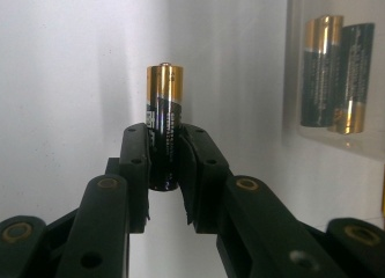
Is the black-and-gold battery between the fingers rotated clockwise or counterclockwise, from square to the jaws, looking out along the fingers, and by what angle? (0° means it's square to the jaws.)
2° counterclockwise.
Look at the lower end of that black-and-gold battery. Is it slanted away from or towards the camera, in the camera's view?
Away.
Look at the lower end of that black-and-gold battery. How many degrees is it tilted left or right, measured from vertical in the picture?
0°.
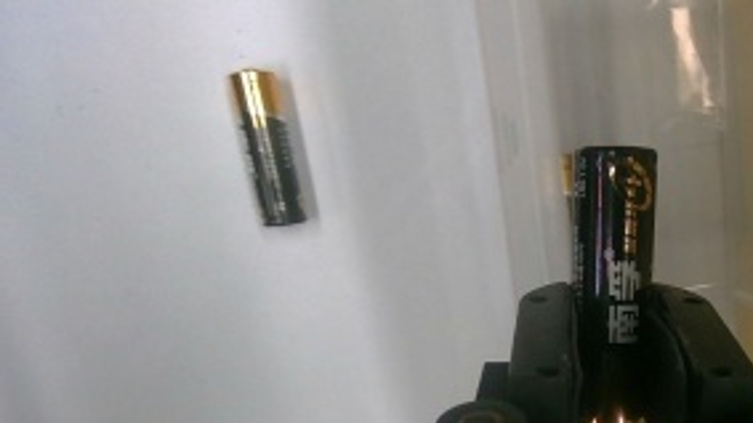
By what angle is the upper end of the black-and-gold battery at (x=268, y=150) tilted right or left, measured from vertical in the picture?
12° left.
